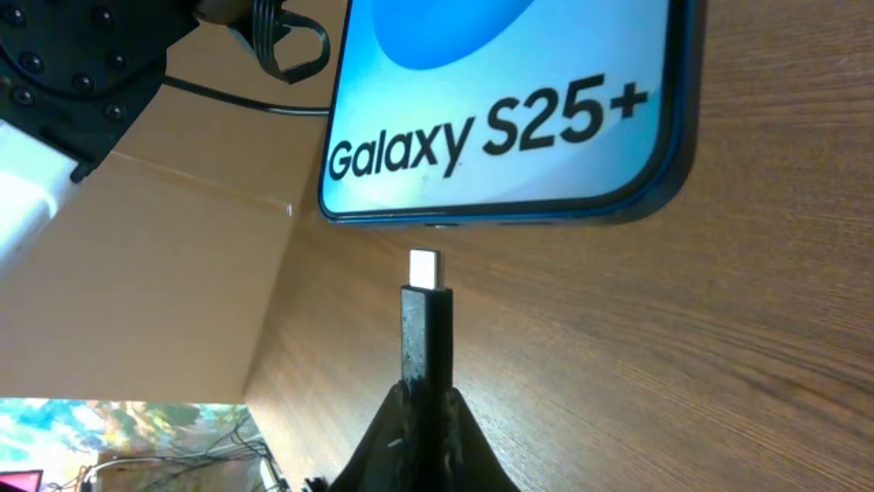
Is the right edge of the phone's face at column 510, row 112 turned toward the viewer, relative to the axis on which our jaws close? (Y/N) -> Y
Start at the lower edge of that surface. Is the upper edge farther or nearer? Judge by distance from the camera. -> farther
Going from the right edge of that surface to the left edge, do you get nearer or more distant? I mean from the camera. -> more distant
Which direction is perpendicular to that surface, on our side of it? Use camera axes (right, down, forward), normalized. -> (-0.63, -0.17, -0.75)
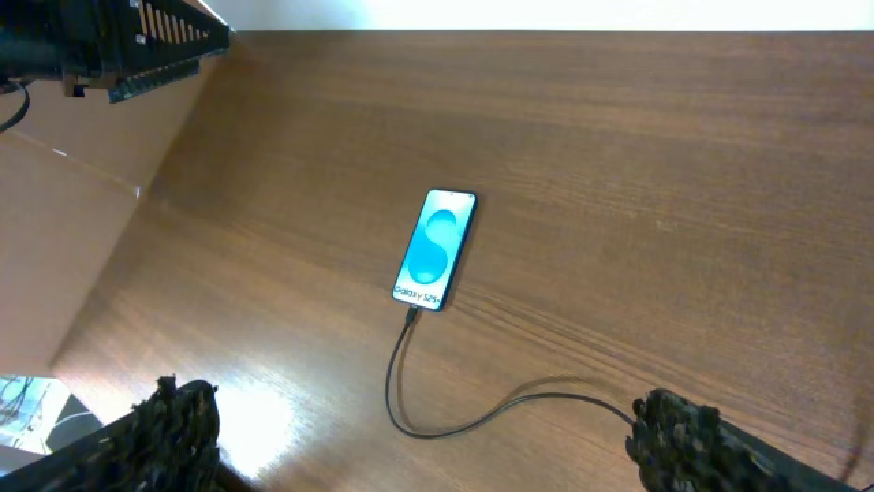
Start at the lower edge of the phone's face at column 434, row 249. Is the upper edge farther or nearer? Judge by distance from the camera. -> farther
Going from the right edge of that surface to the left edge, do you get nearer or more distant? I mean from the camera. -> more distant
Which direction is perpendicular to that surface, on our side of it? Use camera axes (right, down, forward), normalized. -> (-0.42, -0.34, -0.84)
